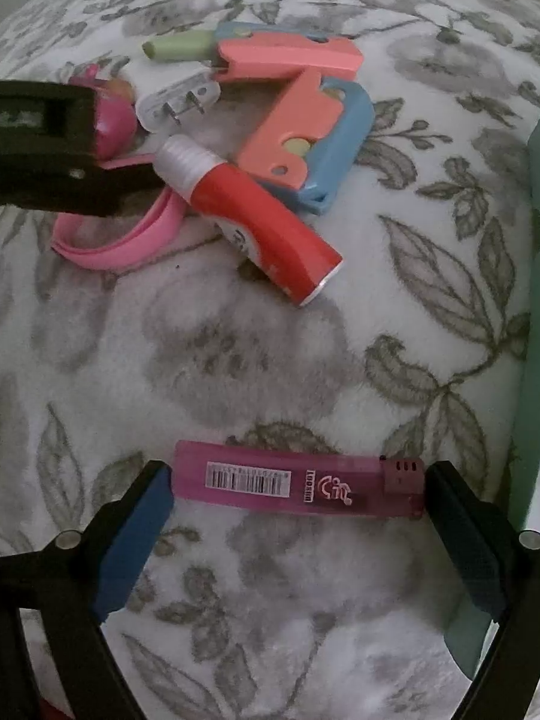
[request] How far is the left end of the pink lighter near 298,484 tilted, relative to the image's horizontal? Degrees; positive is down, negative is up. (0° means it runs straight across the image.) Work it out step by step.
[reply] Ends: left 172,467; right 424,491
Result: -6
